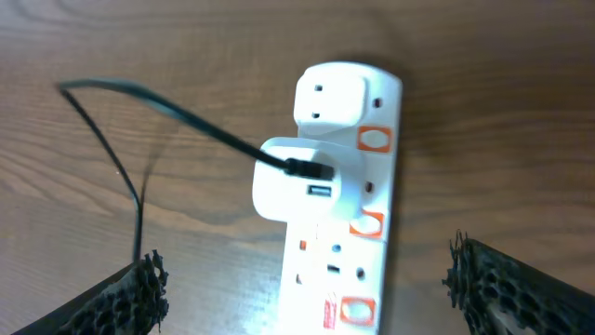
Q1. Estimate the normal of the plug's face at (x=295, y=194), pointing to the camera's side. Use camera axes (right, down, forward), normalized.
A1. (-0.34, 0.04, -0.94)

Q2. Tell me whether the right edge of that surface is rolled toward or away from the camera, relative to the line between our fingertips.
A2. toward

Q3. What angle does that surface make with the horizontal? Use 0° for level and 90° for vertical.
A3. 7°

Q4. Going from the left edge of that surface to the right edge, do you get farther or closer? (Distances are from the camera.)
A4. closer

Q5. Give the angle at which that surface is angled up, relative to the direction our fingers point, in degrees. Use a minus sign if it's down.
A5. 22

